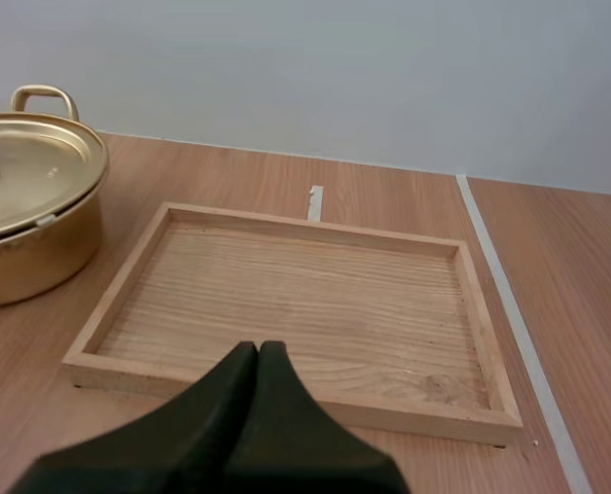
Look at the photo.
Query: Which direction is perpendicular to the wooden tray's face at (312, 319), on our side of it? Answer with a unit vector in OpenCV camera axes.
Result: [0.08, -0.74, -0.67]
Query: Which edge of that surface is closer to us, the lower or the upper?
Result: the lower edge
